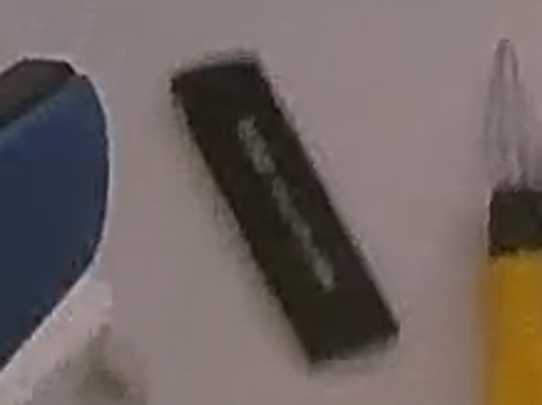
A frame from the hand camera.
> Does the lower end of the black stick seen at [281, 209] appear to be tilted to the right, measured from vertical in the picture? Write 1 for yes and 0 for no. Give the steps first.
Ends: lower [355, 364]; upper [209, 53]
Result: 1
